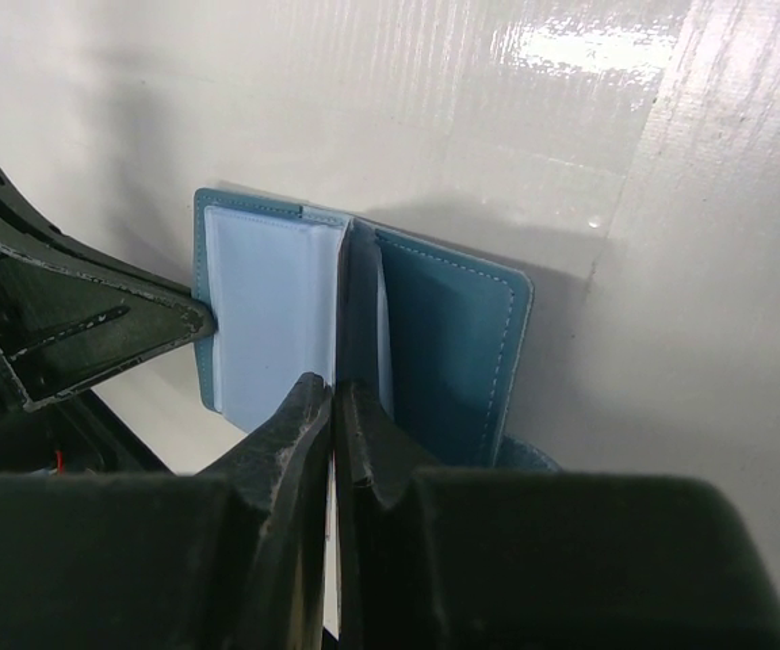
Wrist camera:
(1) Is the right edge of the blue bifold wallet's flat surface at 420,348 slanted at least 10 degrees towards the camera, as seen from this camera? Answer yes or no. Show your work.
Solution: Normal (right, down, forward): x=-0.54, y=0.25, z=-0.81
Result: yes
